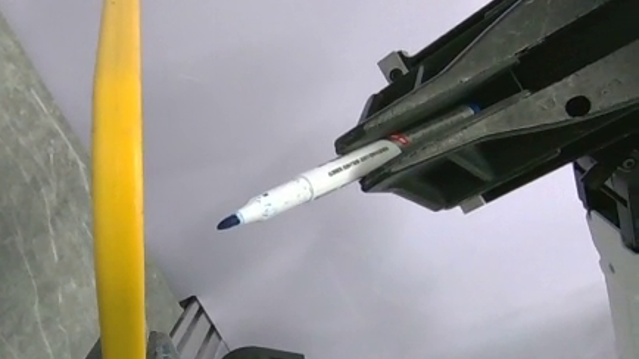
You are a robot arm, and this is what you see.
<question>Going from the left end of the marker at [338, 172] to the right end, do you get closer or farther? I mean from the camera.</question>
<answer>farther</answer>
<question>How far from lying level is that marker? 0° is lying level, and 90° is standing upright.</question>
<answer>48°</answer>
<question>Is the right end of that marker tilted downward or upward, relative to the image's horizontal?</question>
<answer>upward</answer>
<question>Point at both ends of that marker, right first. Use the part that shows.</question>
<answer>[477, 106] and [218, 229]</answer>
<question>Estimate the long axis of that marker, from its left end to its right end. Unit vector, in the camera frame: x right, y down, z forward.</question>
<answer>x=0.73, y=-0.34, z=0.60</answer>
